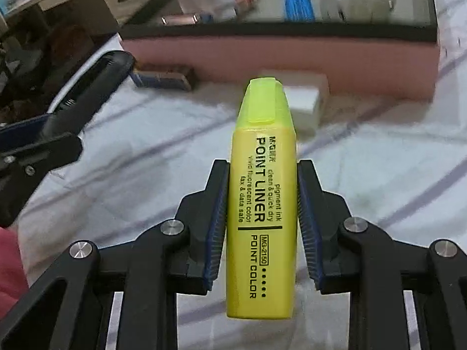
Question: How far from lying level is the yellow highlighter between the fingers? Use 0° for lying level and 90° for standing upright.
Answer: 11°

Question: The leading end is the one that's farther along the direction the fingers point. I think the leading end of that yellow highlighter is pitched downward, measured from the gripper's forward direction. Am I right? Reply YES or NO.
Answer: NO

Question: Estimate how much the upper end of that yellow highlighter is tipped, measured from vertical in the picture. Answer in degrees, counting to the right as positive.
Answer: 2

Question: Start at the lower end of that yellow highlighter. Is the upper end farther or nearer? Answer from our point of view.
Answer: farther

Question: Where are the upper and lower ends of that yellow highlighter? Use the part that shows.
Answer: (266, 77) and (258, 319)

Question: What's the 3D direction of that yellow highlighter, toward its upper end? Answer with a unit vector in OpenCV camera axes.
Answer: x=0.08, y=-0.93, z=0.36

